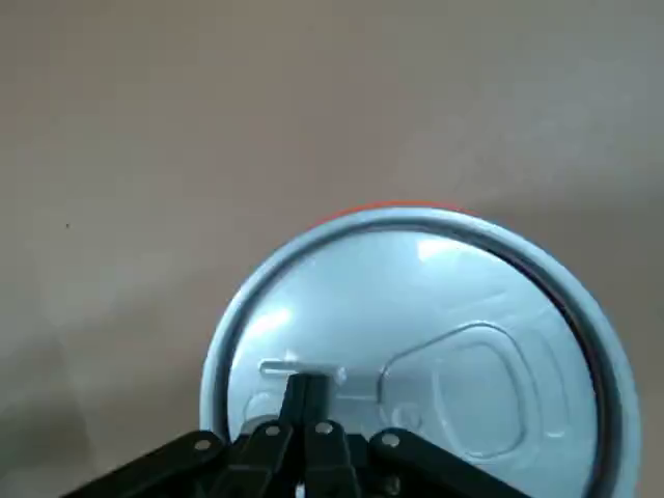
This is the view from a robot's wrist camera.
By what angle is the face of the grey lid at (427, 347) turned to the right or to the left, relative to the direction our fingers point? To the left by 7 deg.
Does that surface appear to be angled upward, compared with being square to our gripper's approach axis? Yes.
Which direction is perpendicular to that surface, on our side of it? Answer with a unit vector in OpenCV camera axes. x=-0.12, y=-0.04, z=-0.99
